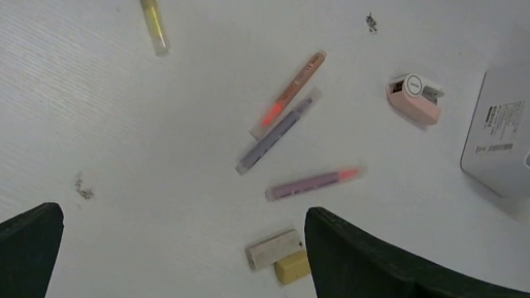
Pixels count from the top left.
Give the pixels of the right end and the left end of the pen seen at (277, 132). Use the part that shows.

(319, 91) and (238, 172)

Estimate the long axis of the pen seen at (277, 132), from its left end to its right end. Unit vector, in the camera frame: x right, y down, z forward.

(0.62, -0.63, 0.47)

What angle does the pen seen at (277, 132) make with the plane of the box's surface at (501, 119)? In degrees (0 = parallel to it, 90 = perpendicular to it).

22°.

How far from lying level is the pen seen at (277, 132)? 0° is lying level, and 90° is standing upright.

1°.

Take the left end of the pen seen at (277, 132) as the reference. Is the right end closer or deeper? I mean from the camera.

Deeper.

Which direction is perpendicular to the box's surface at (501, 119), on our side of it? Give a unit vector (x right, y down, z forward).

(-0.80, -0.48, -0.37)

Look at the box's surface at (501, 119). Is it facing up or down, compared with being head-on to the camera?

Up.

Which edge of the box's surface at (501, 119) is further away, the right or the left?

Left.

